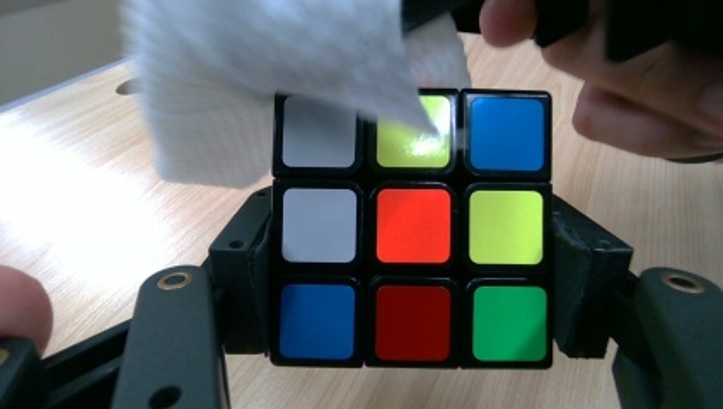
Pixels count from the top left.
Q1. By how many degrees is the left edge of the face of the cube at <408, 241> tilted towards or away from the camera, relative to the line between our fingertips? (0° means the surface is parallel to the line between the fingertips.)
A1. 2° away from the camera

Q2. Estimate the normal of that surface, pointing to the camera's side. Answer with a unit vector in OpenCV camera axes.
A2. (-0.04, -0.08, -1.00)

